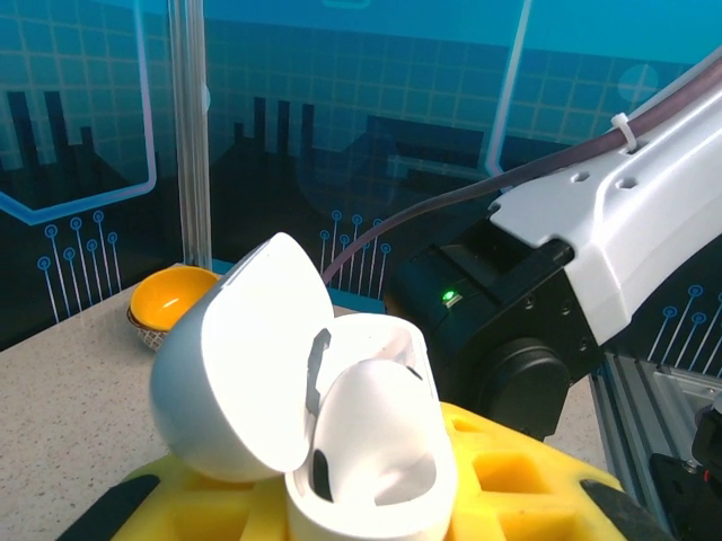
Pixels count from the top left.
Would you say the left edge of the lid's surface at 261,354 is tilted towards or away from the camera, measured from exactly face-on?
towards
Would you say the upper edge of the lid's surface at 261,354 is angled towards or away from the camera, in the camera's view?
away
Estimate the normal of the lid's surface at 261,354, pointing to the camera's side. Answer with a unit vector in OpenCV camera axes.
[0.81, -0.46, -0.36]
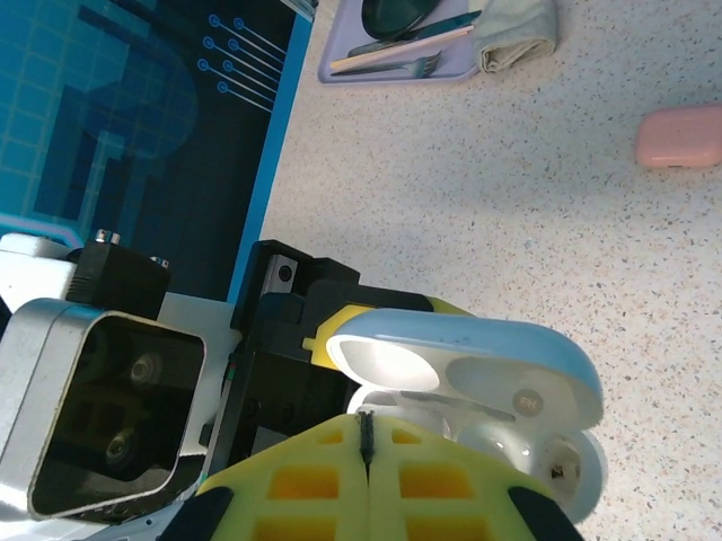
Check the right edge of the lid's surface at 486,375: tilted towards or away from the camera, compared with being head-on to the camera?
towards
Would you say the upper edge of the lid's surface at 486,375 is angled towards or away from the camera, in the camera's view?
towards
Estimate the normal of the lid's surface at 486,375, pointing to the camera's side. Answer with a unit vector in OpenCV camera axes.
[-0.48, 0.66, -0.59]
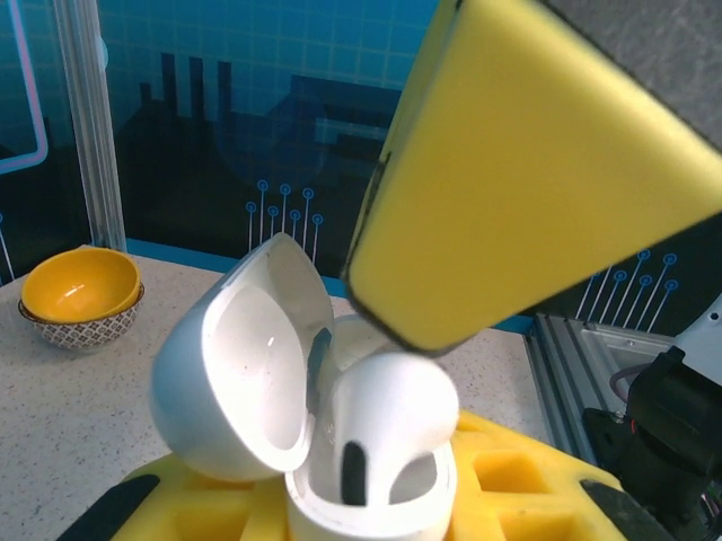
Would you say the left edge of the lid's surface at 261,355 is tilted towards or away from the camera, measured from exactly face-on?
towards
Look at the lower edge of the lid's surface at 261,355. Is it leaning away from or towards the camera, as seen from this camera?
towards
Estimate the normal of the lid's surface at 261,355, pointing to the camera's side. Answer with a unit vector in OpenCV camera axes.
[0.85, -0.49, -0.19]
